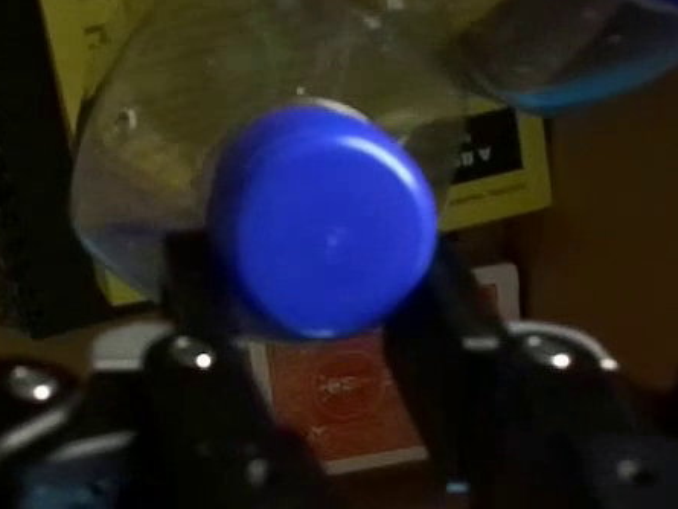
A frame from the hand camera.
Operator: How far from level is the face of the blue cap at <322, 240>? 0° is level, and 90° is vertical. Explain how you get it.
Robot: Normal (right, down, forward): [0.22, 0.22, -0.95]
Up: [0.28, 0.34, -0.90]
Result: 8°.
